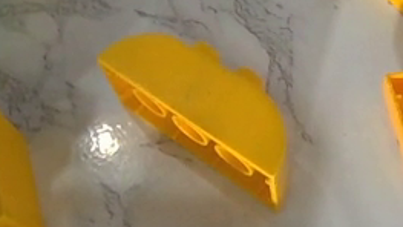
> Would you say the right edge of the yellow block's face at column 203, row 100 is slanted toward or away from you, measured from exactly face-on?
toward me
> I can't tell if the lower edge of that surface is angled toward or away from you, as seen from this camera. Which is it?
toward me
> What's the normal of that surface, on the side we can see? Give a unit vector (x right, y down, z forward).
[-0.14, -0.40, -0.91]
